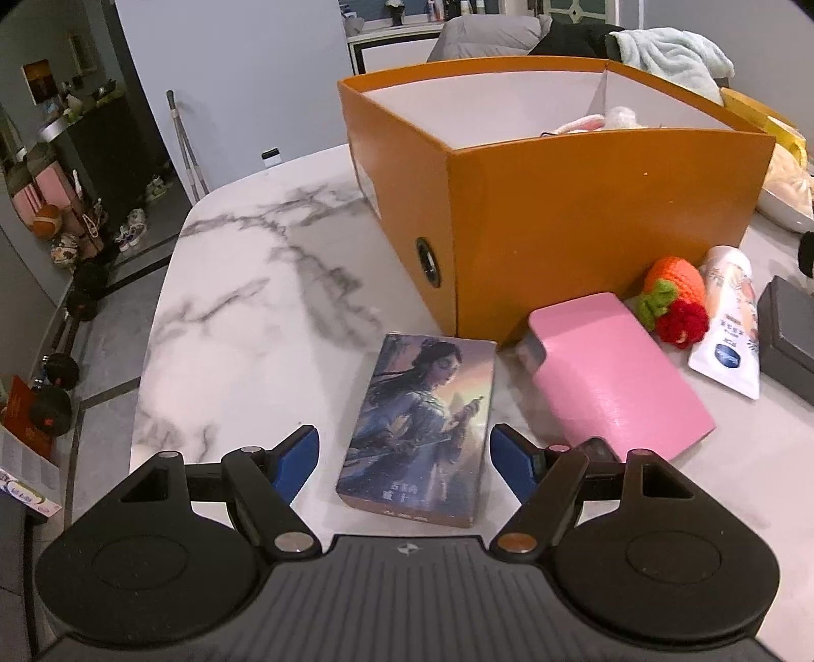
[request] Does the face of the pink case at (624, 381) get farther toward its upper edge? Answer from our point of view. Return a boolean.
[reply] true
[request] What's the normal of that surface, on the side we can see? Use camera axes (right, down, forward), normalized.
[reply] x=-0.01, y=-0.66, z=-0.75
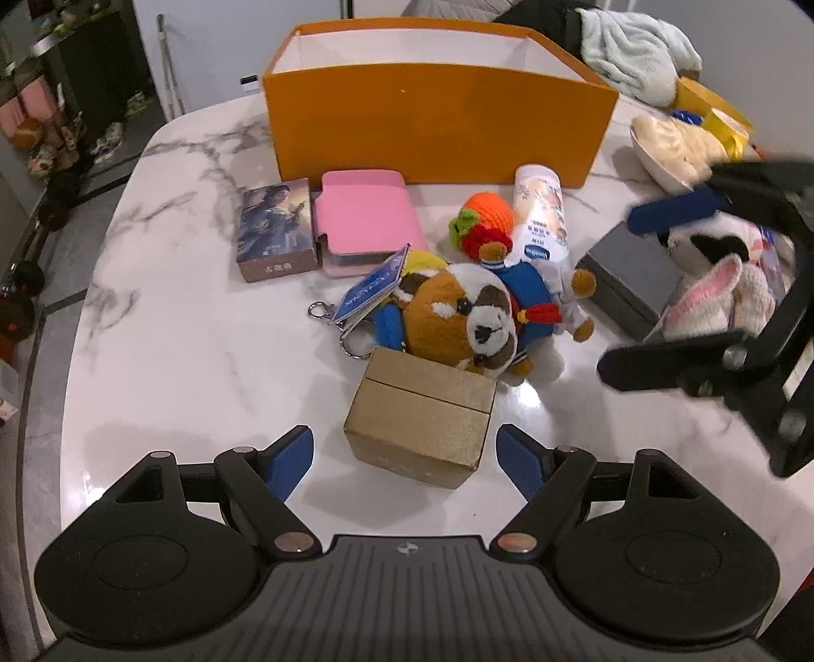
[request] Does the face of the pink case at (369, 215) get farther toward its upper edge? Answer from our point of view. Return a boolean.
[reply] true
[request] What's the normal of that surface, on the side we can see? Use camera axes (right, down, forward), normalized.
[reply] x=0.10, y=-0.54, z=-0.84
